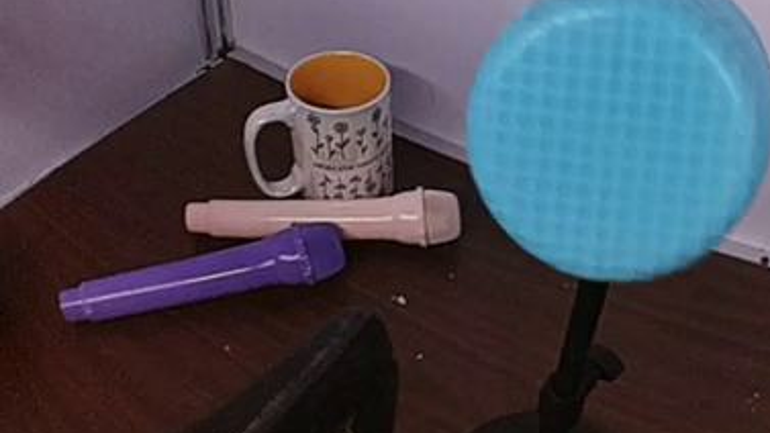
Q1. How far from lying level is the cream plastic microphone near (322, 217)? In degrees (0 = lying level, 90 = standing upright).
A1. 4°

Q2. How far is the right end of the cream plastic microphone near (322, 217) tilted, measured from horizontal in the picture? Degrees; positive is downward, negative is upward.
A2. 0

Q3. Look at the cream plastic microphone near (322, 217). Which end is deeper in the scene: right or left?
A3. the left end

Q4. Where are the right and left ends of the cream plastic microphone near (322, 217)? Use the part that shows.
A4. (459, 214) and (184, 215)

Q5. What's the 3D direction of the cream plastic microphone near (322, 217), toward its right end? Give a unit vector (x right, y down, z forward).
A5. (0.99, -0.05, -0.10)

